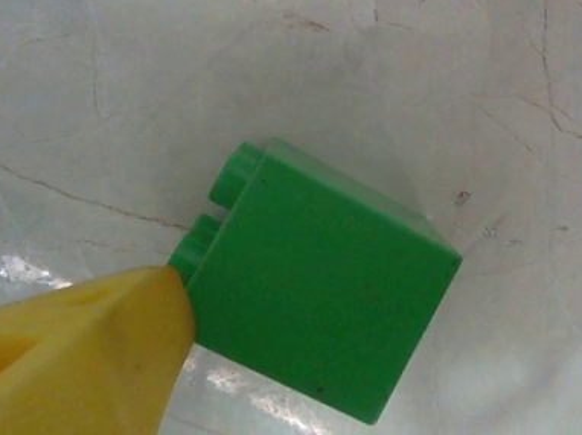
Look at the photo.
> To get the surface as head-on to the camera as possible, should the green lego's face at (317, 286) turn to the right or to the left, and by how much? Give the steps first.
Normal (right, down, forward): [-0.08, 0.21, -0.97]
Result: Turn it 2° right.
